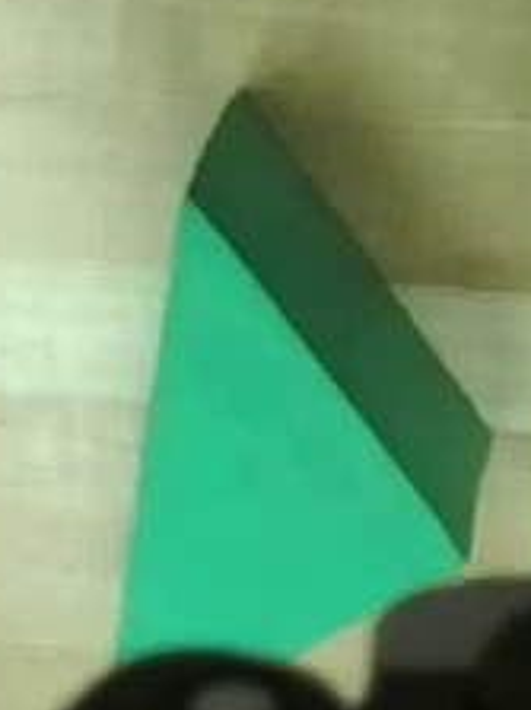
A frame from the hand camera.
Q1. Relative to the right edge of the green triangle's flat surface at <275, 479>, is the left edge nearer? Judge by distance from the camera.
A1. No

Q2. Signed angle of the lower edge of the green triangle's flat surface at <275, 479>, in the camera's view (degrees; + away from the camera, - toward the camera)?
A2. 33

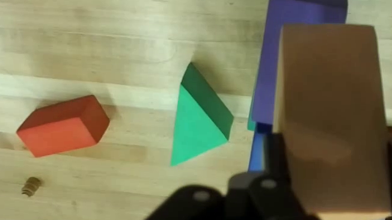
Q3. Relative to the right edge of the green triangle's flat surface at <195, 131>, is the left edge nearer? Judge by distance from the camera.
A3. No

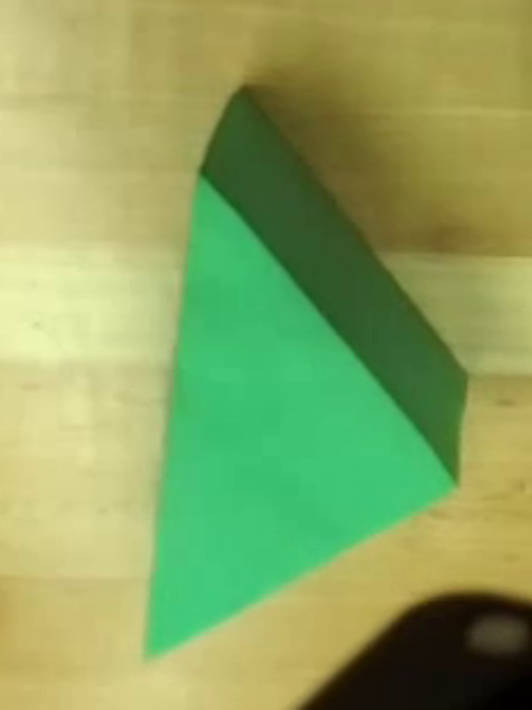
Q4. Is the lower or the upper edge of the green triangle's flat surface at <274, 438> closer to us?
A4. Upper

